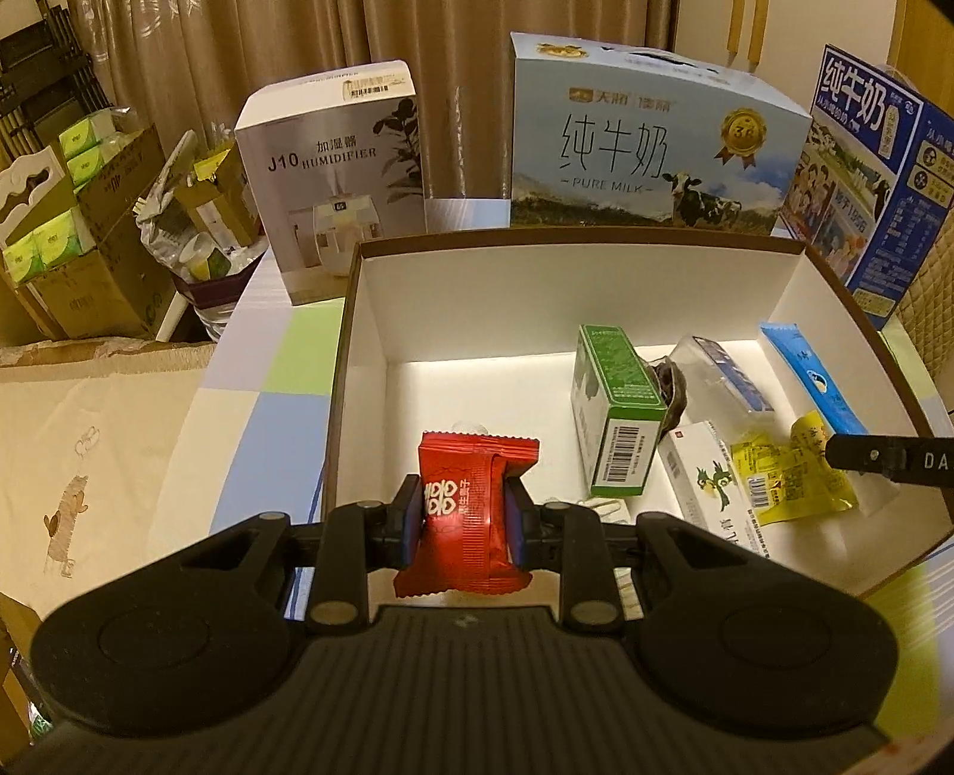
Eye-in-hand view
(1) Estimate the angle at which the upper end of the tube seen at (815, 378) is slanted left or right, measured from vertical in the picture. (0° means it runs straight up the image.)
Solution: 34° left
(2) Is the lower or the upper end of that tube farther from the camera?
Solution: upper
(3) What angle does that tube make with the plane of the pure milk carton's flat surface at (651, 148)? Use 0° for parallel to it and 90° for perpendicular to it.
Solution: 75°
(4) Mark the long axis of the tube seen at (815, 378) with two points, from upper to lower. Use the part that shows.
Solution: (769, 316) and (855, 444)
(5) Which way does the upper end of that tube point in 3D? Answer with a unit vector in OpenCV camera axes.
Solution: [-0.22, -0.77, 0.60]
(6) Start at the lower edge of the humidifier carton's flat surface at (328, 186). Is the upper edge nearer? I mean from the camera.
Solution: yes
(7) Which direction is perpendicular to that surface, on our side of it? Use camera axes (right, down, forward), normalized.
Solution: [0.20, 0.79, -0.58]
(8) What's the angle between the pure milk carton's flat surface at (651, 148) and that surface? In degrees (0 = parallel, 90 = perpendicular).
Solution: 14°
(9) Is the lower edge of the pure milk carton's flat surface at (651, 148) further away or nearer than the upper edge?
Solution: further away
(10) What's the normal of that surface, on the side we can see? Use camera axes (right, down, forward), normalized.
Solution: [-0.04, 0.80, -0.60]
